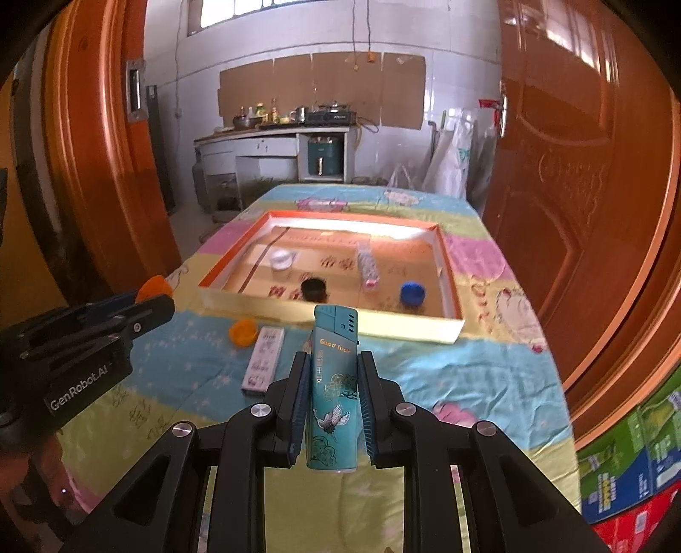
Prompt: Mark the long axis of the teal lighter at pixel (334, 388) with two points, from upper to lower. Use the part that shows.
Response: (335, 305) and (333, 471)

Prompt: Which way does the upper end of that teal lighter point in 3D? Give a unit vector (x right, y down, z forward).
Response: (0.00, -0.82, 0.58)

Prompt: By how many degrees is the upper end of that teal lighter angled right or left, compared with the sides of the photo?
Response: 1 degree right.

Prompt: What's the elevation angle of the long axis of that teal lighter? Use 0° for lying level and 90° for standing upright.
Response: 18 degrees.

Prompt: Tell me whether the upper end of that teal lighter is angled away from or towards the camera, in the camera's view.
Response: Away from the camera.

